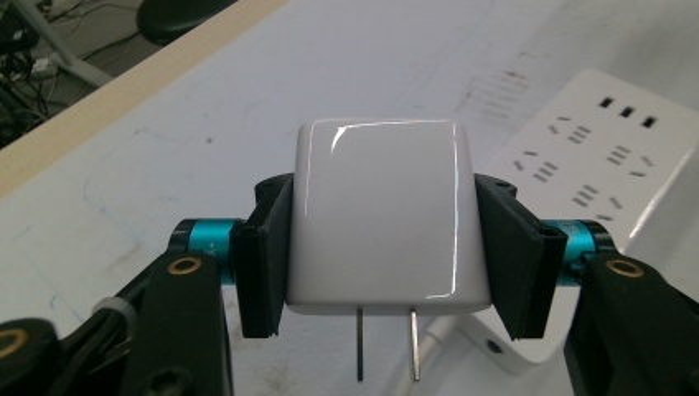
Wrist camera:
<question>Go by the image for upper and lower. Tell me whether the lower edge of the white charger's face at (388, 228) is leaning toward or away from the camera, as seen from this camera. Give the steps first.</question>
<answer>Normal (right, down, forward): x=-0.07, y=-0.32, z=-0.94
Result: Toward</answer>
